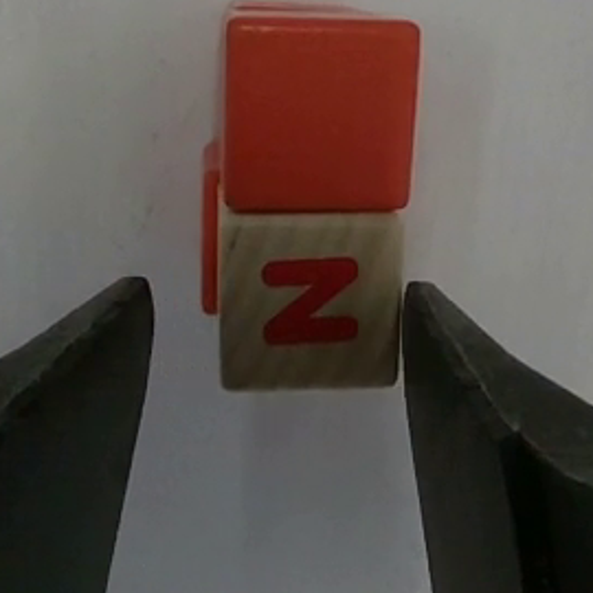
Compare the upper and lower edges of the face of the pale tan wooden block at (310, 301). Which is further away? lower
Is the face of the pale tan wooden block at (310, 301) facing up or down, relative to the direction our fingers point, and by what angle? up by 37°
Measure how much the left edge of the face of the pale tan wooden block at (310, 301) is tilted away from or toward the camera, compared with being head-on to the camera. toward by 7°
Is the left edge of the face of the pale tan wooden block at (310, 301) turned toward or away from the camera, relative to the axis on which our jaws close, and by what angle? toward by 7°
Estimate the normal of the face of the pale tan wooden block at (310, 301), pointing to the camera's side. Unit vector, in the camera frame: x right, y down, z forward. (0.10, 0.34, -0.93)
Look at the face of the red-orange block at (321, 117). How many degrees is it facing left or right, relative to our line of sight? right by 7°
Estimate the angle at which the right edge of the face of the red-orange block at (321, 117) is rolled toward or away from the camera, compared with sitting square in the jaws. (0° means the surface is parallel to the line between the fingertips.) away by 6°
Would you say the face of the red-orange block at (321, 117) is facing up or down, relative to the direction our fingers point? up
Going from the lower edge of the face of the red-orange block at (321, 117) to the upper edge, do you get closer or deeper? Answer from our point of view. closer
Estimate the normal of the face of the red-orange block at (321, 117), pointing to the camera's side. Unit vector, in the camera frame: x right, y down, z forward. (0.09, 0.34, -0.93)
